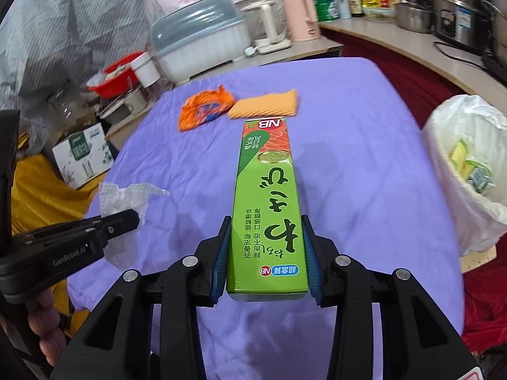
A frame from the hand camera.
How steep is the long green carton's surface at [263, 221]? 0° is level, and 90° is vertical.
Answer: 10°
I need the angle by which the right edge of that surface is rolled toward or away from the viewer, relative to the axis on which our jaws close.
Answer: toward by 5°
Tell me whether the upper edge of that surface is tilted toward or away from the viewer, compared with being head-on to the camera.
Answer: away
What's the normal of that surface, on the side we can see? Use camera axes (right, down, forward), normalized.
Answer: [-0.13, -0.64, -0.75]
